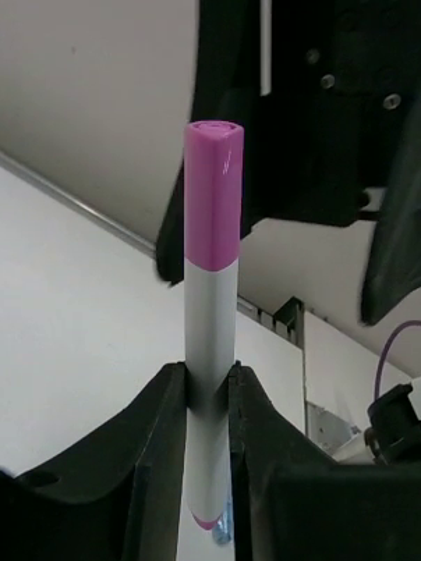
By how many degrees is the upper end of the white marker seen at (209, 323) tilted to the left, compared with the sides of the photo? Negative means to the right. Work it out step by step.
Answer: Ends: upper (212, 121); lower (206, 528)
Result: -1
